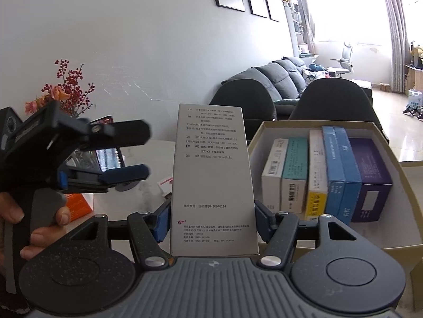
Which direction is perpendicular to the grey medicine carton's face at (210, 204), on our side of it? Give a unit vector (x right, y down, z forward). x=0.09, y=-0.46, z=-0.88
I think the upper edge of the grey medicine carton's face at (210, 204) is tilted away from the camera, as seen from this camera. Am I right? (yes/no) yes
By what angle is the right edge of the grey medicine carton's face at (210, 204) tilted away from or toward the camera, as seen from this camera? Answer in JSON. {"direction": "away", "degrees": 5}
